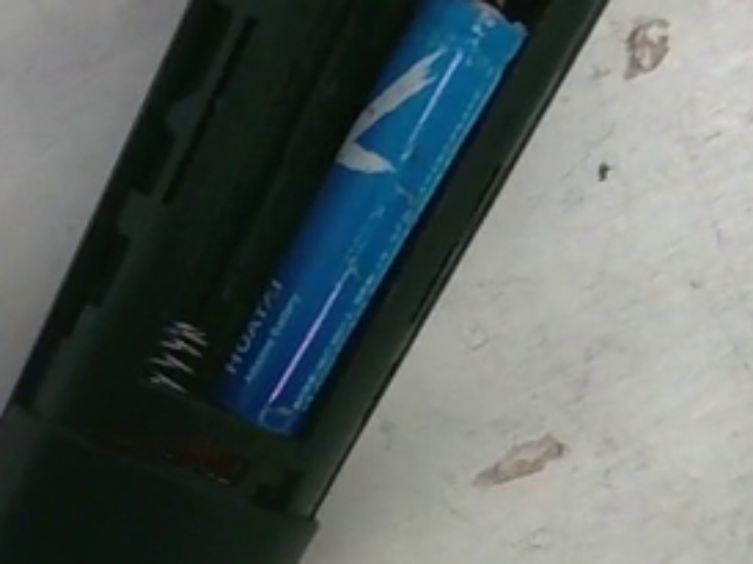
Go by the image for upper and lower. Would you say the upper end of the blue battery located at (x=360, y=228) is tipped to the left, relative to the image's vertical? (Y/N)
N
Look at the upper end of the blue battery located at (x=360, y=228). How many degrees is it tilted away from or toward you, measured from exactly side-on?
Away by 2°.
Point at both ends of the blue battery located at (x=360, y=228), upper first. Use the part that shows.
(x=485, y=4) and (x=251, y=422)
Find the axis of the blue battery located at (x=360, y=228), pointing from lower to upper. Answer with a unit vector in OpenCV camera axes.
(0.48, -0.88, 0.00)
